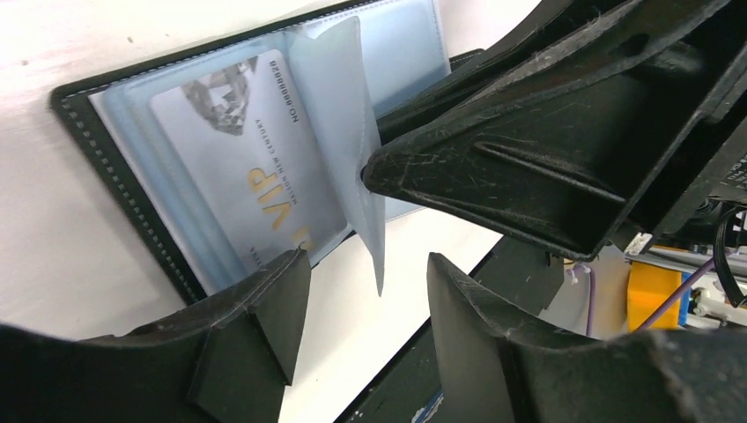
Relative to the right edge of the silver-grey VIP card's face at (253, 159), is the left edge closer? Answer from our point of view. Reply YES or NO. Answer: YES
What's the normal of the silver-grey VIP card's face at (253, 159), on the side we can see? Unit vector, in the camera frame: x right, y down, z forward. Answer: (0.68, 0.13, -0.73)
